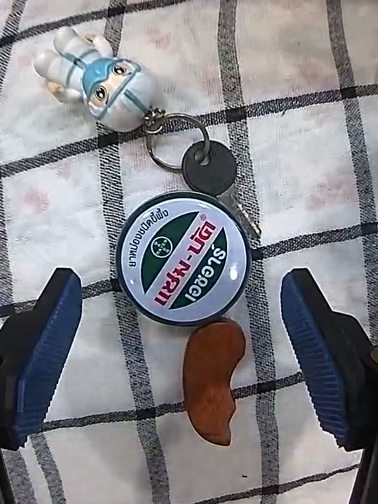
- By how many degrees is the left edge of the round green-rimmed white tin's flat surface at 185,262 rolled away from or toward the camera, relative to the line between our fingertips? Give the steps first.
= Normal (right, down, forward): x=0.02, y=0.08, z=-1.00
Line between the fingertips: x=1.00, y=0.00, z=0.03
Result: 1 degree away
